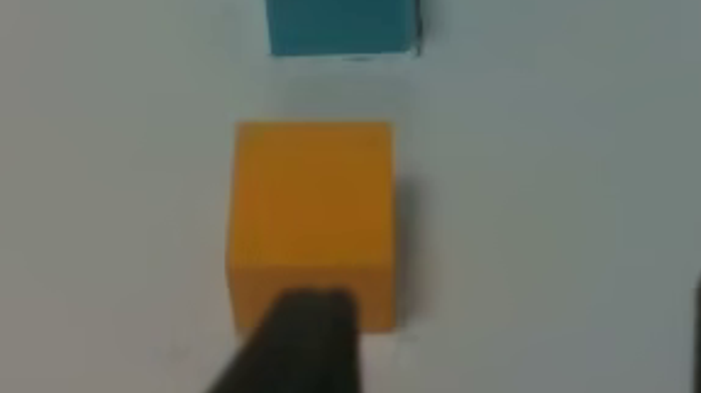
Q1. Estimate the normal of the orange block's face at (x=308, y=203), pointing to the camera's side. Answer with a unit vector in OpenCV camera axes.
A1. [0.00, -0.47, -0.88]

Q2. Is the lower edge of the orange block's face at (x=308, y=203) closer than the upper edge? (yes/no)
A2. yes

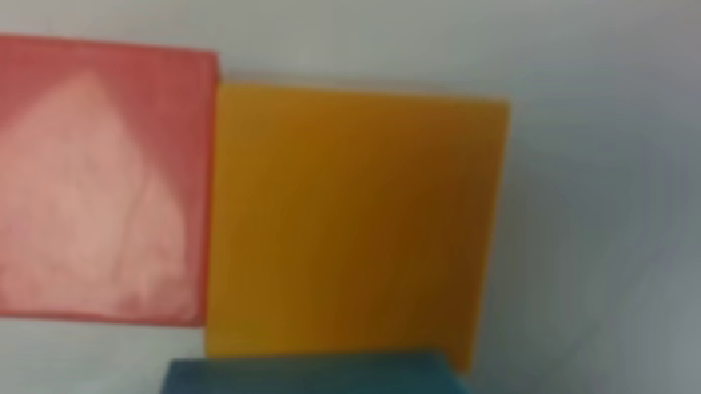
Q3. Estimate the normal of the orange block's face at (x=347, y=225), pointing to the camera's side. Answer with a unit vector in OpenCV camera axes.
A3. [0.14, 0.00, -0.99]

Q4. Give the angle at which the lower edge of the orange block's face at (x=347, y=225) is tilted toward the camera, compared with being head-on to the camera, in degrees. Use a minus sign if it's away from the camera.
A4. -2

